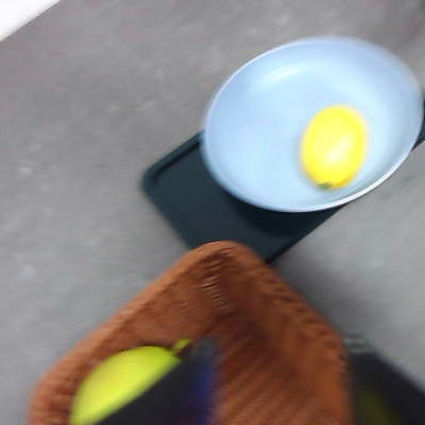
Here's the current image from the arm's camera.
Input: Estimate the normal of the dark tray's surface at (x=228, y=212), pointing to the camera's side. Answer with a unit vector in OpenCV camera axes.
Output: (-0.30, -0.53, -0.79)
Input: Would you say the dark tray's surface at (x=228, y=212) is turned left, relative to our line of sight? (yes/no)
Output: Yes.
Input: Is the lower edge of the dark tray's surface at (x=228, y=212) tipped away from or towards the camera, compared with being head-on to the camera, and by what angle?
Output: 33 degrees towards.
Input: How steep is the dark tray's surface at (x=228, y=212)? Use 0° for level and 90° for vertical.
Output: 1 degree.
